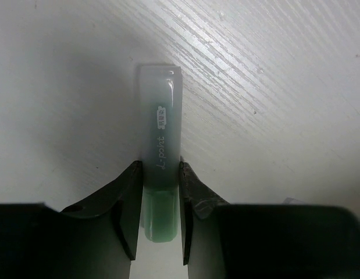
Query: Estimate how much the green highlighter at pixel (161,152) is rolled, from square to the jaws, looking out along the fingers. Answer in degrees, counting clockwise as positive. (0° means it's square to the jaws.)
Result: 2
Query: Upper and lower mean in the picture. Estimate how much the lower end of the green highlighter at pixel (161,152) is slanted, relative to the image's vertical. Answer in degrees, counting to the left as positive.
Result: 1
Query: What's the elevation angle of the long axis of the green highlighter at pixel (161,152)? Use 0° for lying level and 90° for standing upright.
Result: 3 deg.
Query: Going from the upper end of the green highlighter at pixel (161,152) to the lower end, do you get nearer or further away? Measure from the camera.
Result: Further away.
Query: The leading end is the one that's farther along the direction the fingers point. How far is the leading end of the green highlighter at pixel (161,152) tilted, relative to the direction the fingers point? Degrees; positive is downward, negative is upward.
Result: -58
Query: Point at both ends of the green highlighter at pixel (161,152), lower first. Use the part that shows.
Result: (160,242) and (162,65)
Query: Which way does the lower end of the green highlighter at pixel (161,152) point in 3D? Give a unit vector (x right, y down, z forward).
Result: (-0.04, 0.95, 0.31)
